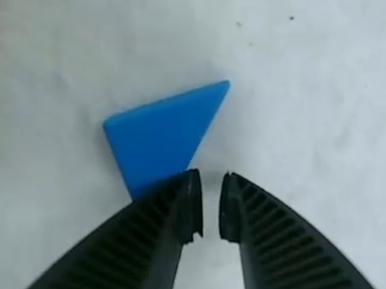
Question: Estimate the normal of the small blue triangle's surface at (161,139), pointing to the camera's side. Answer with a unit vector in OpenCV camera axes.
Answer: (-0.02, 0.28, -0.96)

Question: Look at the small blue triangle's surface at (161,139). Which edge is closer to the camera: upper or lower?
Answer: the upper edge

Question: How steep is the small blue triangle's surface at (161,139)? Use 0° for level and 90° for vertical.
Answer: 3 degrees

